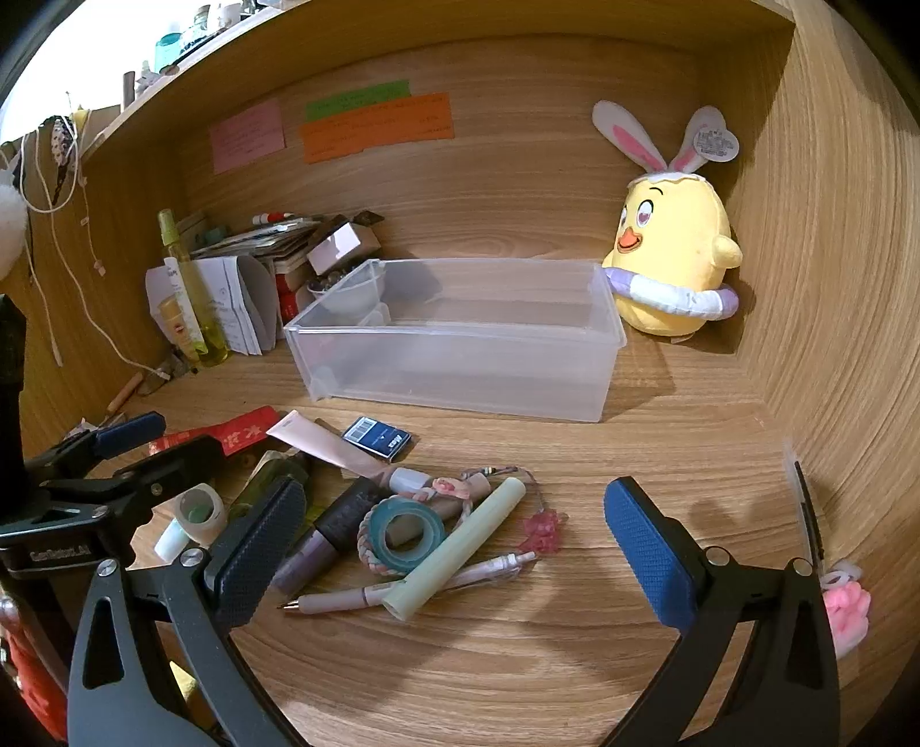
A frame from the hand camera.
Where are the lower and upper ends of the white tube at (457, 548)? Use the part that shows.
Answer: (390, 612) and (520, 481)
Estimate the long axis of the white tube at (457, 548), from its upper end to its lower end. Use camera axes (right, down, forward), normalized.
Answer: x=-0.60, y=0.35, z=-0.71
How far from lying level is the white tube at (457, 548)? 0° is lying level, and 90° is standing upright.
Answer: 10°
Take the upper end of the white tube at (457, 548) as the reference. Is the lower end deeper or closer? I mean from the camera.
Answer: closer
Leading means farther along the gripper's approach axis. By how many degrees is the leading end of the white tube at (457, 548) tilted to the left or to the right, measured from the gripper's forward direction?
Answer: 39° to the right
